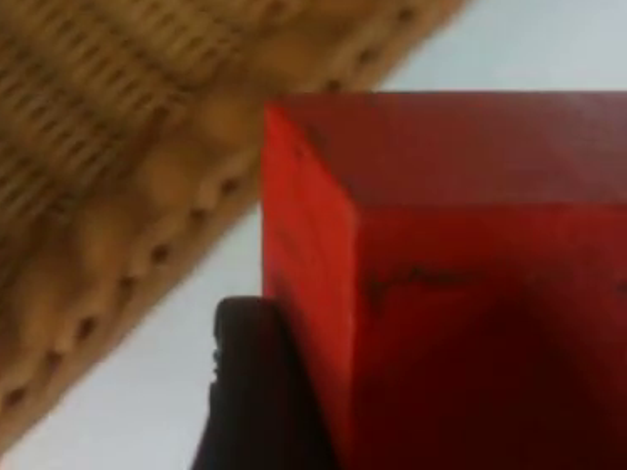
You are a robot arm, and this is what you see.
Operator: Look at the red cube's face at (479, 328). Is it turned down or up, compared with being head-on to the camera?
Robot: Down
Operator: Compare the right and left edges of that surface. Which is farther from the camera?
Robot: Right
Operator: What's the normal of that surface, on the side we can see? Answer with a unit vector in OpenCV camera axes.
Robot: (0.18, 0.37, -0.91)
